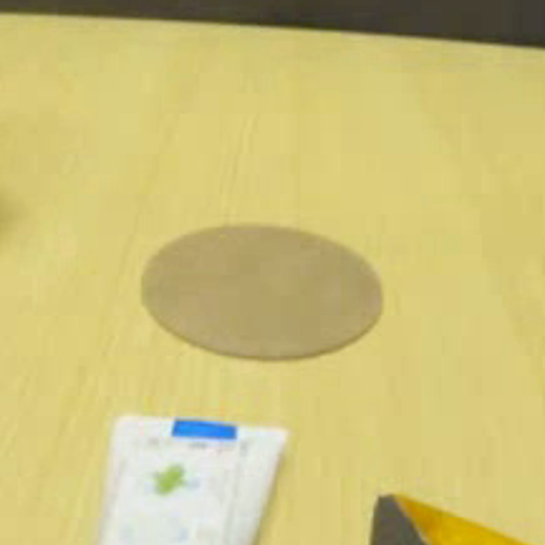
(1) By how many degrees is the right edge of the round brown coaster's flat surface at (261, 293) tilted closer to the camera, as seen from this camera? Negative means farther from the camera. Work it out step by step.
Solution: Normal (right, down, forward): (0.06, -0.82, -0.57)
Result: -6
